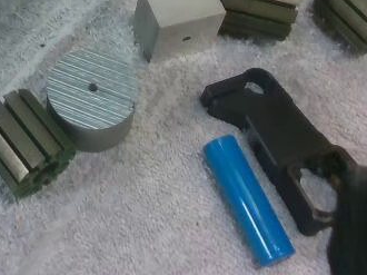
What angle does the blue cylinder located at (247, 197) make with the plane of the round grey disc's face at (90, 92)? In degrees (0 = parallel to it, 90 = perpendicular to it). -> 2 deg
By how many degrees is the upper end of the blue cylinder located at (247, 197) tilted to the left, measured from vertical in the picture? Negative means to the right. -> 28
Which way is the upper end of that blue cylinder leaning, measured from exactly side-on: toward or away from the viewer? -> Away from the viewer
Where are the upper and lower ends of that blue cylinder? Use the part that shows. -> (215, 139) and (280, 260)
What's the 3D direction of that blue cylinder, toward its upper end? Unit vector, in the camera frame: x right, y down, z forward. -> (-0.42, -0.86, 0.28)
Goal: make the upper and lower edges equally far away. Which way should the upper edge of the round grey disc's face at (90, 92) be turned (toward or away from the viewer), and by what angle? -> Turn it toward the viewer by 29 deg
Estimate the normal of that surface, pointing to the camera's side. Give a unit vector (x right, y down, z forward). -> (0.22, -0.43, -0.88)
